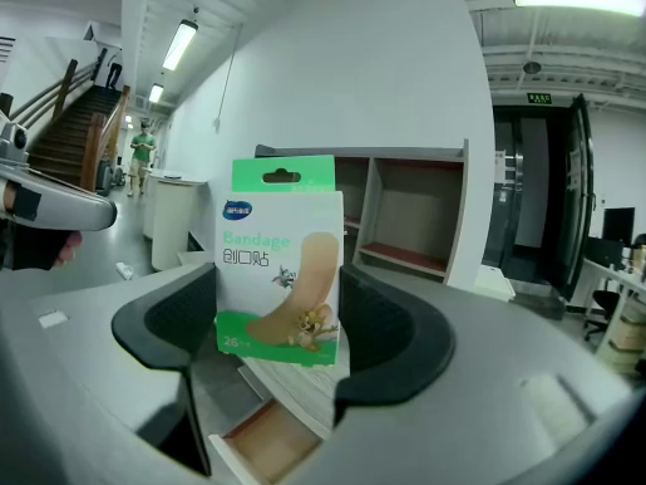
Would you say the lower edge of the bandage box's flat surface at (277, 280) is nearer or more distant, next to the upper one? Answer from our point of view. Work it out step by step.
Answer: Normal (right, down, forward): [0.09, 0.23, -0.97]
Result: More distant.
